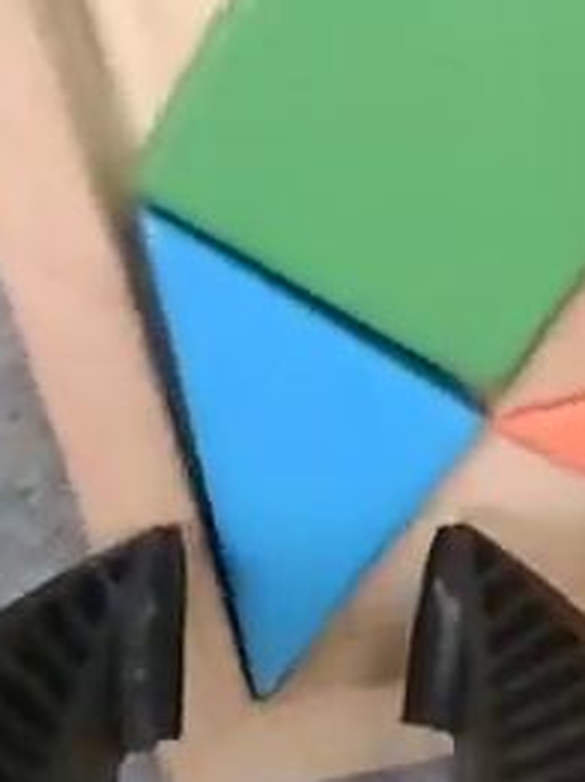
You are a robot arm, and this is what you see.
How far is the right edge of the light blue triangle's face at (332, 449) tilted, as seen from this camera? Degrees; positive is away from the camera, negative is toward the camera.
2
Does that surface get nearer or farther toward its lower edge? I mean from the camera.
Farther.
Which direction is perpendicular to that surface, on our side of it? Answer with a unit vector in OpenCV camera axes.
x=0.01, y=0.45, z=-0.89
